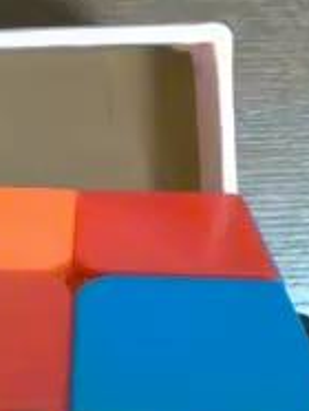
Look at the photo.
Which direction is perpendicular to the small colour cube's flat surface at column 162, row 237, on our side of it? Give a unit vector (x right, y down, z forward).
(0.10, -0.86, -0.50)

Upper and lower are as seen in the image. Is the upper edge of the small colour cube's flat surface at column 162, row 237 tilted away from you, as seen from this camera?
yes

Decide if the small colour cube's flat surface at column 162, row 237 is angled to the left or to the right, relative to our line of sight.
to the right

